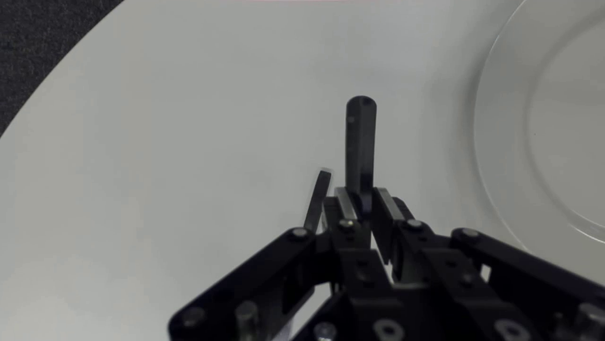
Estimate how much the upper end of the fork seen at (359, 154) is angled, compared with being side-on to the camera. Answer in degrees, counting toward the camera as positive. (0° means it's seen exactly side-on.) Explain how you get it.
Ends: upper (359, 95); lower (360, 212)
Axis, lower to upper (right, down, forward): [-0.02, -1.00, -0.08]
Result: 2
